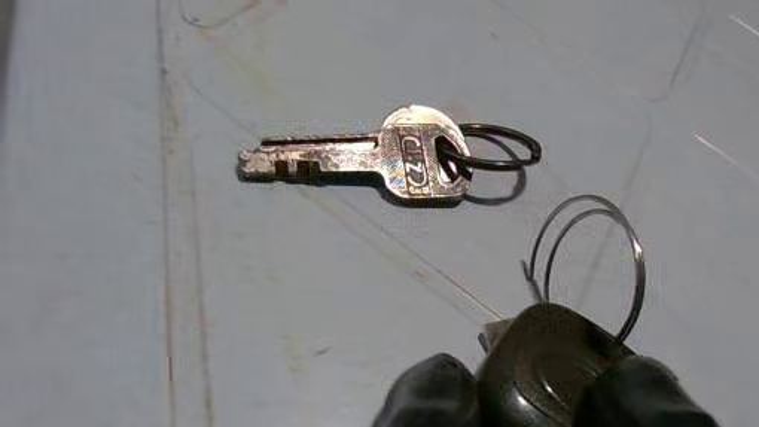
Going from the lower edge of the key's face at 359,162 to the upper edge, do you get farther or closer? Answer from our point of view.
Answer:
Farther.
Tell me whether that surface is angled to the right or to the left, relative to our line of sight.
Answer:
Right.
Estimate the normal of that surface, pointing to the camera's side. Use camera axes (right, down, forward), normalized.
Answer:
(0.17, -0.48, -0.86)
